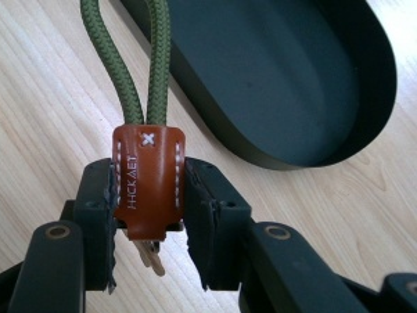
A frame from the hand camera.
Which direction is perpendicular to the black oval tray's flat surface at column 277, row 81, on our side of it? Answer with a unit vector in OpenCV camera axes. [0.40, -0.16, -0.90]
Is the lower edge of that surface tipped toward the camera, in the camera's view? Yep.
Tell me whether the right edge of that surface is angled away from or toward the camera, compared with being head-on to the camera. Away from the camera.
